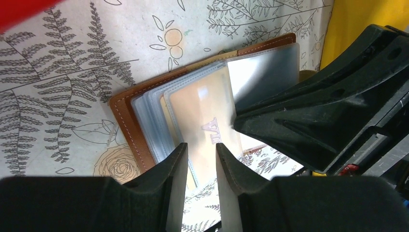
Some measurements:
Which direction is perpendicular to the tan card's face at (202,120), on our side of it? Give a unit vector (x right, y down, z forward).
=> [0.53, 0.28, -0.80]
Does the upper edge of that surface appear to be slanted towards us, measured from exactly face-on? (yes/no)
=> Yes
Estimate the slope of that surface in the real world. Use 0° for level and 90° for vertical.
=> 2 degrees
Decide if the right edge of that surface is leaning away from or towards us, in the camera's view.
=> Away
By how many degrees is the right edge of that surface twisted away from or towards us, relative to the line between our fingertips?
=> Away by 33 degrees
